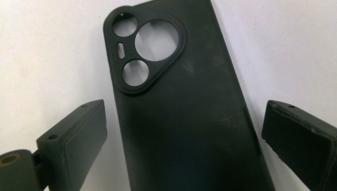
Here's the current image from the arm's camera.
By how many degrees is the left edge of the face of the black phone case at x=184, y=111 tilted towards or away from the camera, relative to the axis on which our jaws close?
10 deg away from the camera.
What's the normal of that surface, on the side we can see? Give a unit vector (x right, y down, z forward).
[-0.17, -0.16, -0.97]
